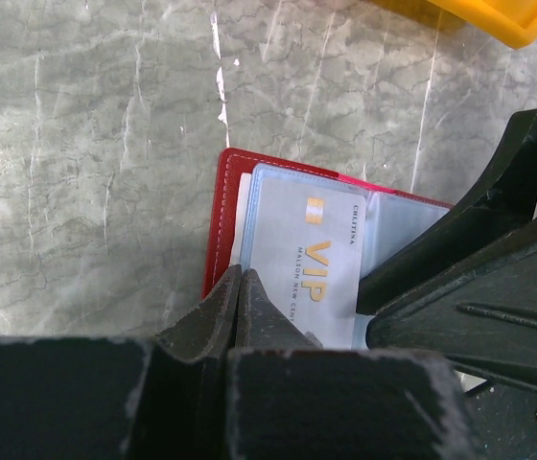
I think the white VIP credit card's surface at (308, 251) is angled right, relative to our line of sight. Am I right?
yes

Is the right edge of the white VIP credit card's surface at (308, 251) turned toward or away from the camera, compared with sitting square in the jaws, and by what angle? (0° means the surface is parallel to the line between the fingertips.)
24° away from the camera

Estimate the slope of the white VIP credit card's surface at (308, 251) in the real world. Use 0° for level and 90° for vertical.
6°

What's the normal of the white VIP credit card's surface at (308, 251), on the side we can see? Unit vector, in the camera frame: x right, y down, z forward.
[0.43, -0.03, -0.90]

